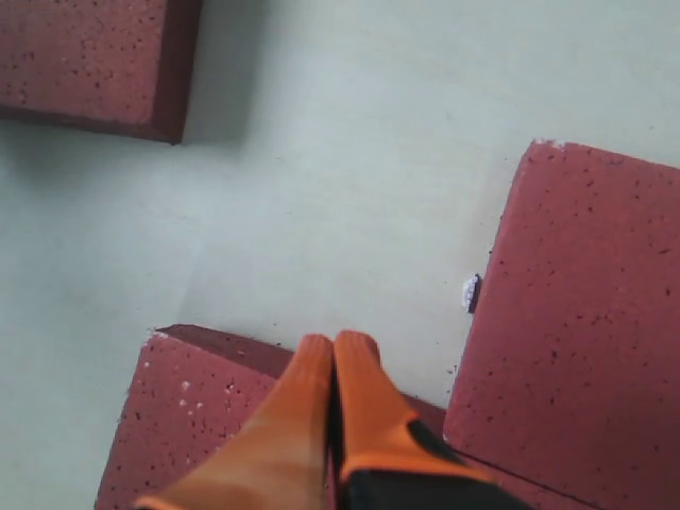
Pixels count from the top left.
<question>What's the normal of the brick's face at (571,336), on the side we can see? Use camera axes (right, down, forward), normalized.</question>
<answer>[-0.22, -0.01, -0.98]</answer>
